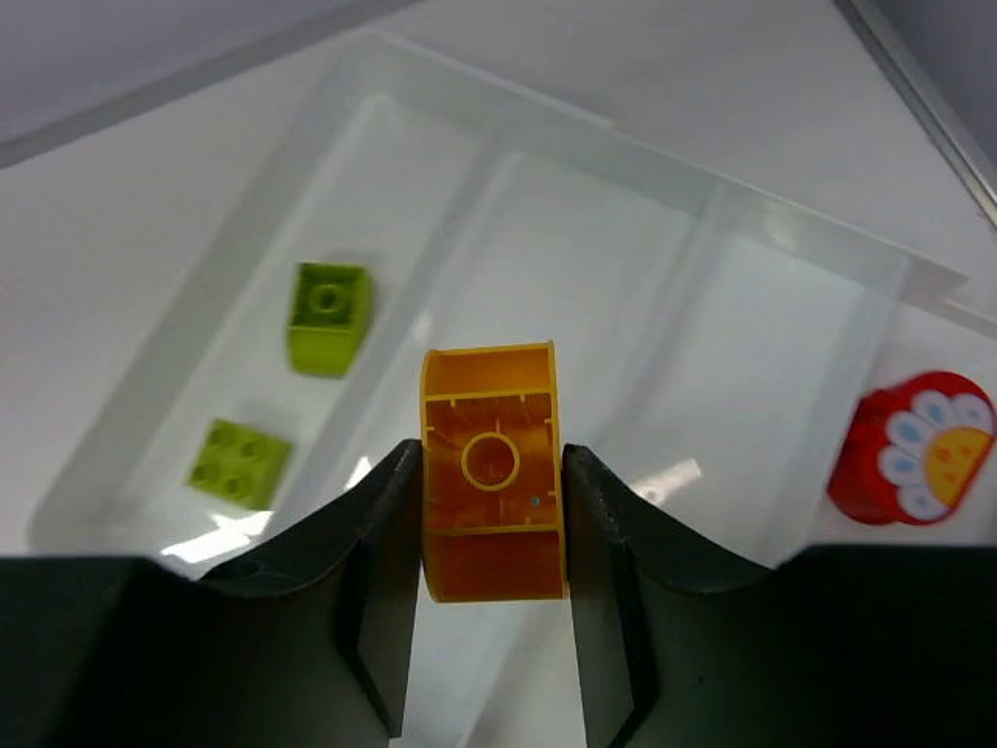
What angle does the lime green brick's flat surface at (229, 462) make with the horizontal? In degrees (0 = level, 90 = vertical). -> 4°
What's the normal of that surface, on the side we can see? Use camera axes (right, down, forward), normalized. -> x=-0.01, y=-0.25, z=-0.97
